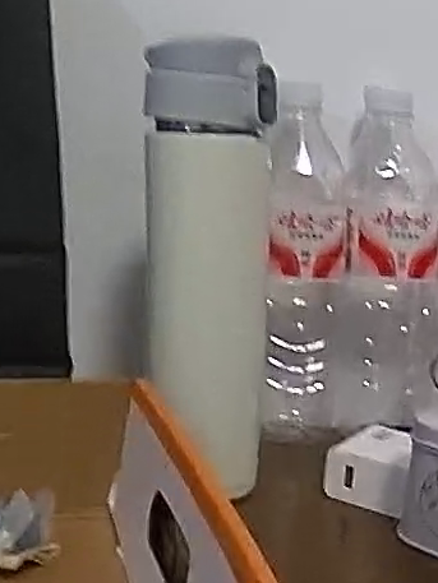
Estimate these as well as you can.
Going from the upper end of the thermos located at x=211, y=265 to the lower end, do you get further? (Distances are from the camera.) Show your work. Ends: lower x=214, y=496; upper x=193, y=36
Axis, upper to lower (right, down, forward): x=0.02, y=0.99, z=0.17
Result: Yes.
